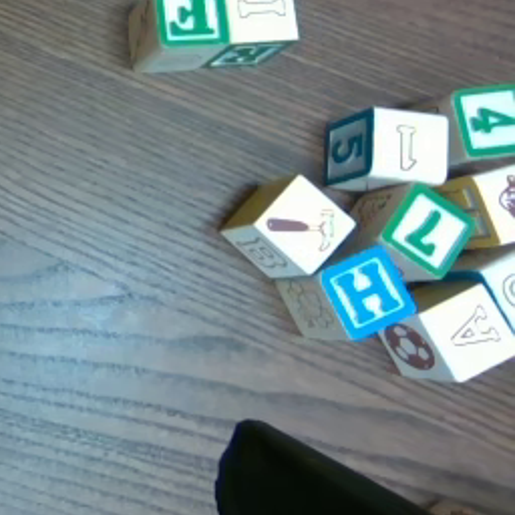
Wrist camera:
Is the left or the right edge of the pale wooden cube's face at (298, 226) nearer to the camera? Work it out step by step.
Normal (right, down, forward): [0.49, -0.06, -0.87]
Result: left
